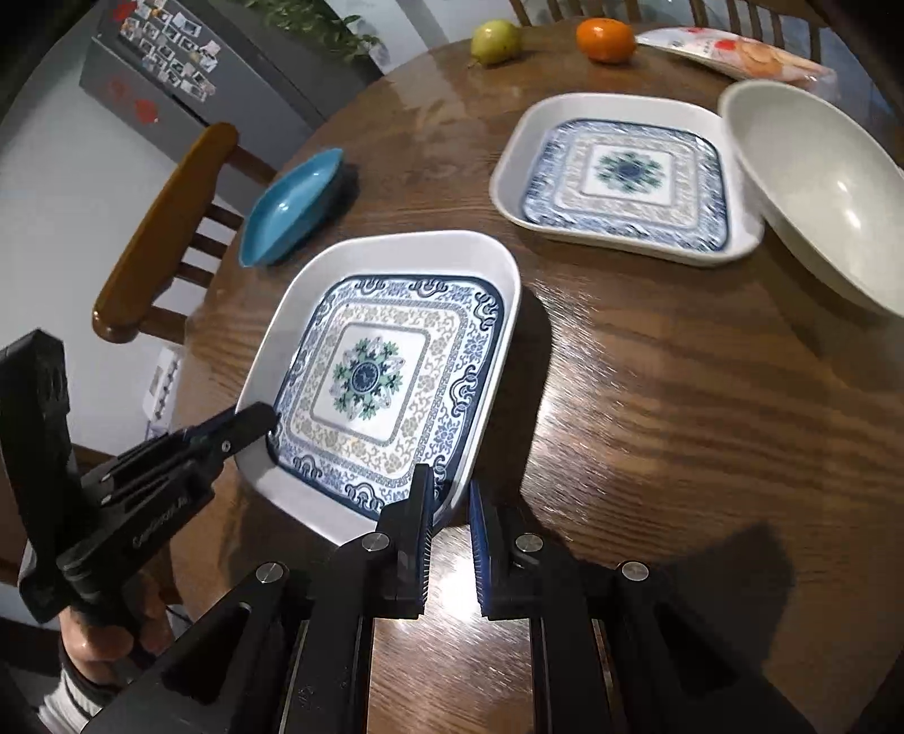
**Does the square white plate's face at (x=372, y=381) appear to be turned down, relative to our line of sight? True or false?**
false

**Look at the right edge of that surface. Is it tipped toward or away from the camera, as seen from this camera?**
toward

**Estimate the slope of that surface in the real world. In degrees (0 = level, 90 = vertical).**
2°

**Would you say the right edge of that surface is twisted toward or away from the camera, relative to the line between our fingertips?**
toward

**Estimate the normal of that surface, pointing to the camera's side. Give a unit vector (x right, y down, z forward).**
x=-0.38, y=-0.38, z=-0.85

